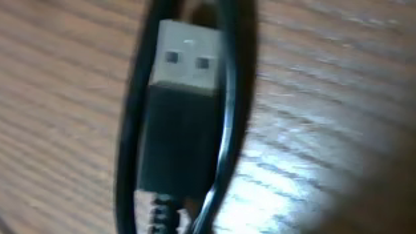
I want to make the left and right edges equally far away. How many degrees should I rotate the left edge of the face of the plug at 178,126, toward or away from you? Turn it toward me by 4°
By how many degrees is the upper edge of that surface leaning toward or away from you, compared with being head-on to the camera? Away by 1°
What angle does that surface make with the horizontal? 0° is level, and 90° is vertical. 29°
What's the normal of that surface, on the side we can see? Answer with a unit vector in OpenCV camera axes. [0.00, -0.05, -1.00]
